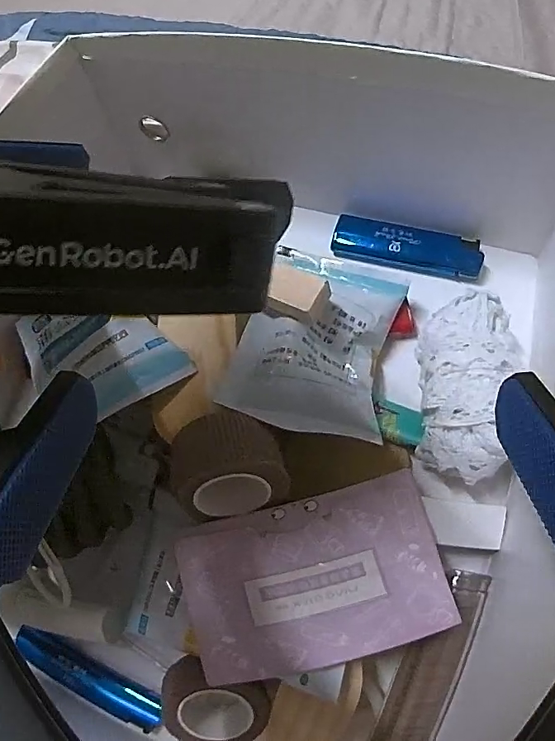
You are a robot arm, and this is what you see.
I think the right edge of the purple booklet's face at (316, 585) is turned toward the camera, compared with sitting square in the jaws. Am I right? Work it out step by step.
Normal (right, down, forward): (-0.17, -0.41, -0.90)
Line between the fingertips: (1.00, 0.01, -0.04)
Result: Yes
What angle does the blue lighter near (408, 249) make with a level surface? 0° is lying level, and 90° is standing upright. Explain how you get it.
Ends: right (483, 264); left (332, 233)
Axis, left to right (right, down, forward): (0.92, 0.27, -0.27)
Up: (-0.16, -0.33, -0.93)
Result: 1°
